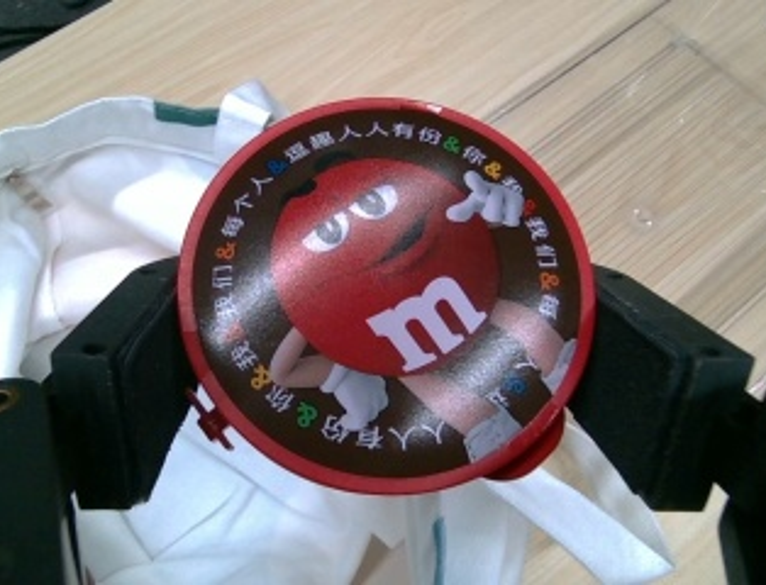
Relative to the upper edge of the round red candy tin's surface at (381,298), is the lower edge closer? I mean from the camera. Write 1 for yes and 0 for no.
1
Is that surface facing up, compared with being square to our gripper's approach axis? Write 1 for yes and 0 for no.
1
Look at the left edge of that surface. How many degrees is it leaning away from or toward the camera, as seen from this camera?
5 degrees toward the camera
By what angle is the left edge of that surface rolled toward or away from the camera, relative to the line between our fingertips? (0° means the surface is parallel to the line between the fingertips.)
1 degree toward the camera
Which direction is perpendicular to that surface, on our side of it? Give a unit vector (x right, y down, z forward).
(0.09, -0.20, -0.97)
